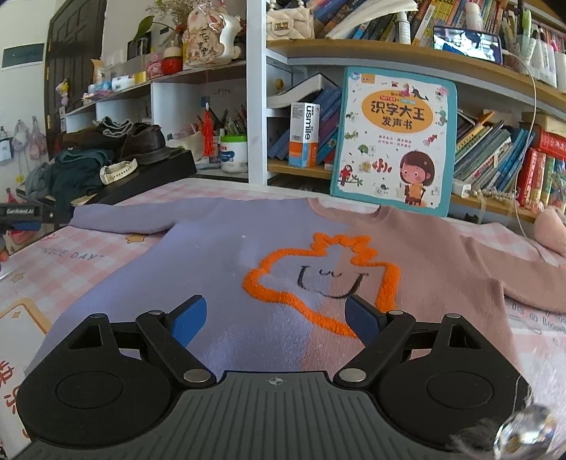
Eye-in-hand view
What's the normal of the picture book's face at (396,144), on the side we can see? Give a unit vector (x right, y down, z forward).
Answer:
[-0.36, 0.12, -0.93]
